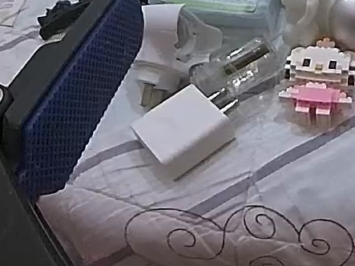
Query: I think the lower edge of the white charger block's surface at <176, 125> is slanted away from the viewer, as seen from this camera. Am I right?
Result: No
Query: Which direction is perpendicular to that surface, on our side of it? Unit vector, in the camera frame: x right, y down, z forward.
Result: x=-0.24, y=-0.52, z=-0.82
